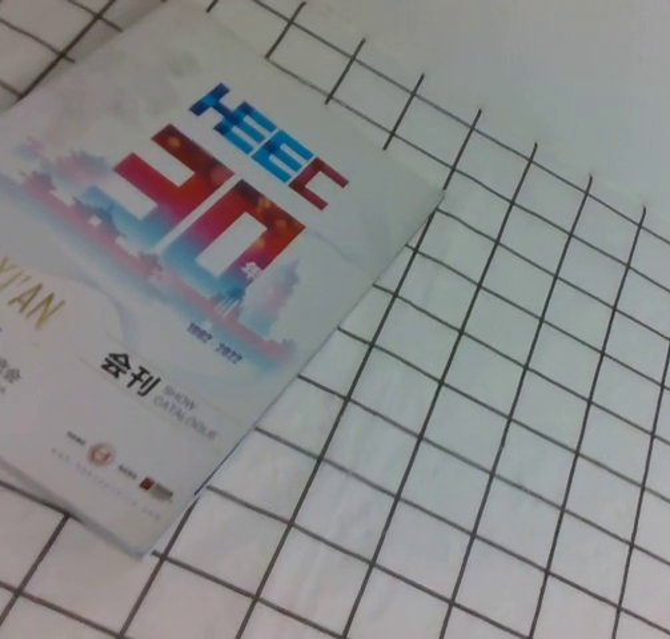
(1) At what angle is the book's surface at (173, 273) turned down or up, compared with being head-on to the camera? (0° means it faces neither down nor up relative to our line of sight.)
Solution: Up by 30°
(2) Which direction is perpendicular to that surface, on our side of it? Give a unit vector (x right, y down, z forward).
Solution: (0.28, -0.45, -0.85)
